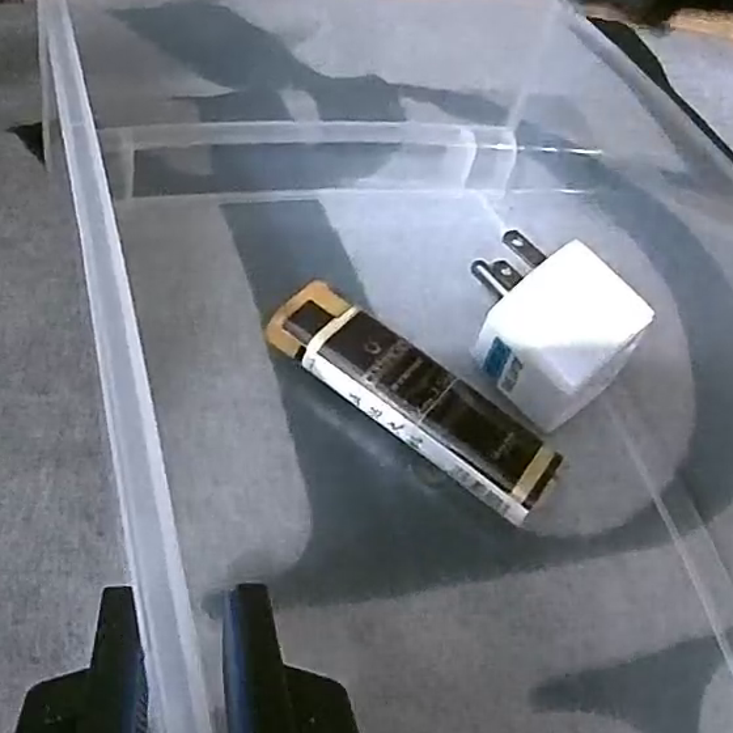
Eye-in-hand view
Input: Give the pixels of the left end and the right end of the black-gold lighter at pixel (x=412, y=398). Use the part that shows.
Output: (x=278, y=305) and (x=544, y=494)
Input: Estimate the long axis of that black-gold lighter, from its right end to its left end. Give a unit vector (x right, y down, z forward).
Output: (-0.80, -0.55, 0.22)
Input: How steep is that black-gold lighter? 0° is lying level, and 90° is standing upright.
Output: 0 degrees
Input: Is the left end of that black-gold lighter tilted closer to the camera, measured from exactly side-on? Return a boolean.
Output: false
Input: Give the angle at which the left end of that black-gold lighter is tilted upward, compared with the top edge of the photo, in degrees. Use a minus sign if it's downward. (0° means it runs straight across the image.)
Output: 35
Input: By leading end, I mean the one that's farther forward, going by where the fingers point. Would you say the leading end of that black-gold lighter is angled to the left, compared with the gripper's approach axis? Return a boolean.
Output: true
